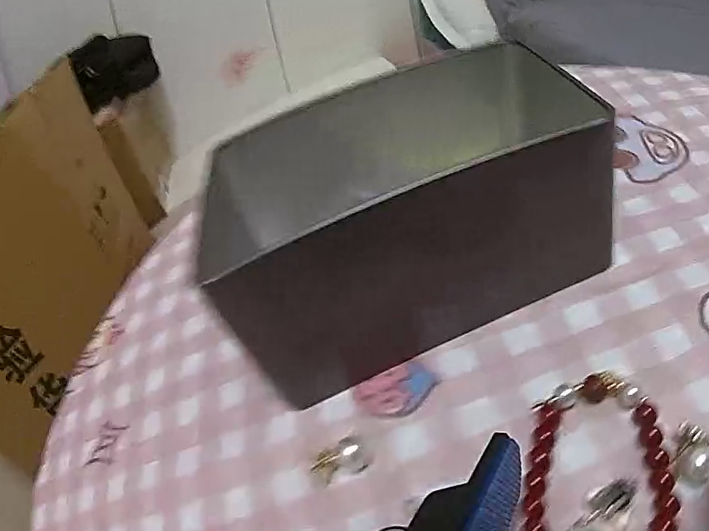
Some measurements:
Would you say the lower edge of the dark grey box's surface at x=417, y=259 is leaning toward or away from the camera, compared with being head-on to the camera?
Away.
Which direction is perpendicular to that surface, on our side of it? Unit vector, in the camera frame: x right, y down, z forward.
x=0.19, y=0.60, z=-0.78
